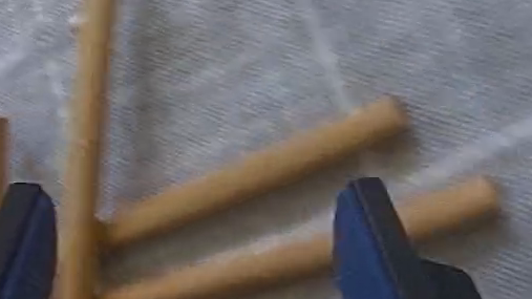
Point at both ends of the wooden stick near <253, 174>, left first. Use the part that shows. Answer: <100, 234> and <404, 109>
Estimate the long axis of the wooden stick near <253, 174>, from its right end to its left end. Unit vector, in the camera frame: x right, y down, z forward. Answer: x=-0.83, y=0.36, z=0.42
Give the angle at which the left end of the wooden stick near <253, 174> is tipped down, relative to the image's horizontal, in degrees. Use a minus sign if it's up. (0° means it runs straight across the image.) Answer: 22
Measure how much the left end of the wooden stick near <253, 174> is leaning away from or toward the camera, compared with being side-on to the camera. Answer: 27° away from the camera.
